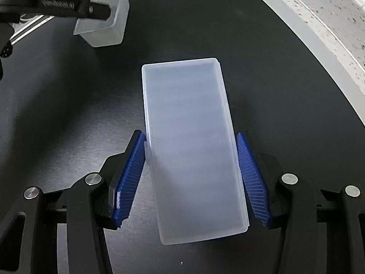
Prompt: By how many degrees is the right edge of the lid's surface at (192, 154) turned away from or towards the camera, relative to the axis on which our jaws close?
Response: away by 1 deg

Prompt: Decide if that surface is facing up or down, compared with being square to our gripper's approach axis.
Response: up

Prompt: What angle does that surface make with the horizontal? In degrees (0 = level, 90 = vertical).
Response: 7 deg

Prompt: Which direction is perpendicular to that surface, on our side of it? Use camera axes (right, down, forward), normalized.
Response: (-0.02, -0.17, -0.99)

